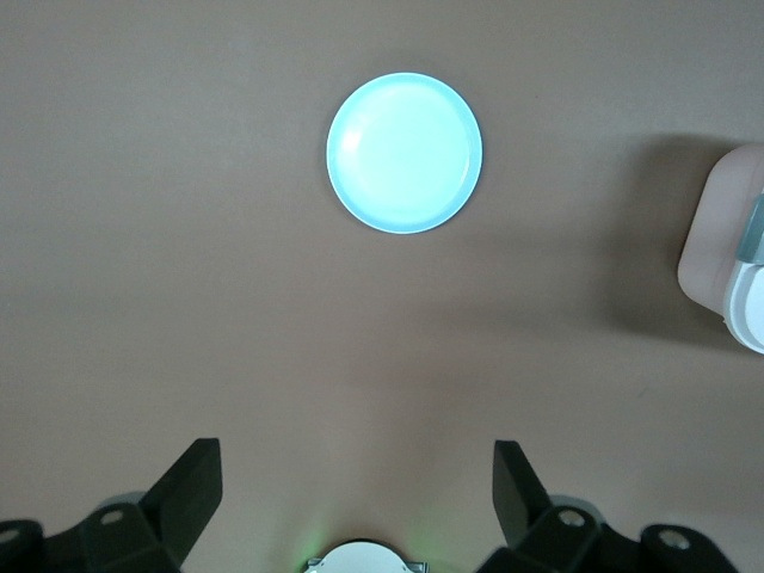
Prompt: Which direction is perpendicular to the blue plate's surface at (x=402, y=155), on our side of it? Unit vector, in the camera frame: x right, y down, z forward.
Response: x=-0.03, y=0.26, z=-0.96

